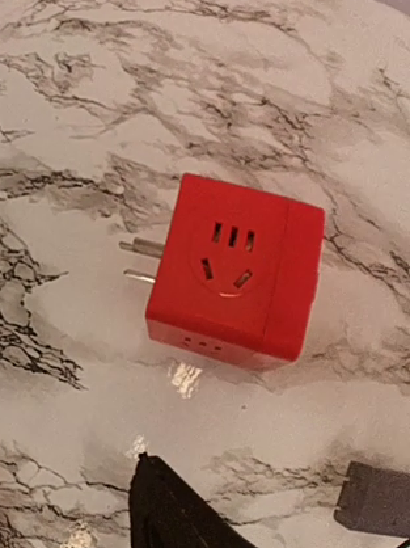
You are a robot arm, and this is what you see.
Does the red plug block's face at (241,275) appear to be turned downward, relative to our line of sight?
no
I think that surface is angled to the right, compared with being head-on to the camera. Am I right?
yes
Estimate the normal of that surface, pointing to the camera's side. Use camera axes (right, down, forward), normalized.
[0.08, -0.28, -0.96]
